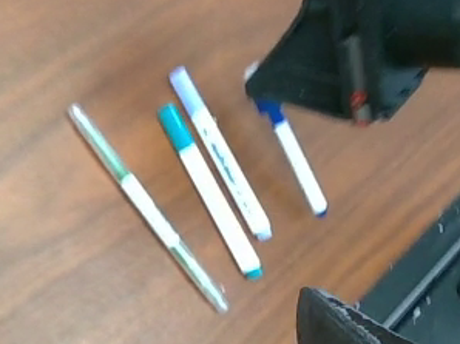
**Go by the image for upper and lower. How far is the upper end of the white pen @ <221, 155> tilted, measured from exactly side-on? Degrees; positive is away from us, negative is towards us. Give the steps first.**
Ends: upper <175, 70>; lower <266, 239>
Axis, lower to upper (right, down, forward): (-0.47, -0.88, -0.04)
Result: 0

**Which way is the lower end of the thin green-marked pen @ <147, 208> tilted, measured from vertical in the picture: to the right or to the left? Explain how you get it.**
Ends: lower <225, 311>; upper <70, 106>
Result: To the right

